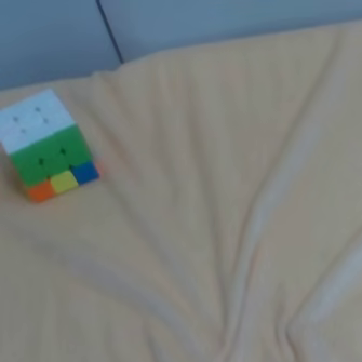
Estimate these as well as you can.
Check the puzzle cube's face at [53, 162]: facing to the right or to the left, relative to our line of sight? to the right
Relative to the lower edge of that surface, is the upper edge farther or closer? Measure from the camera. closer
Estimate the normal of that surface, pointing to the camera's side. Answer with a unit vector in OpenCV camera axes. (0.35, 0.53, -0.77)
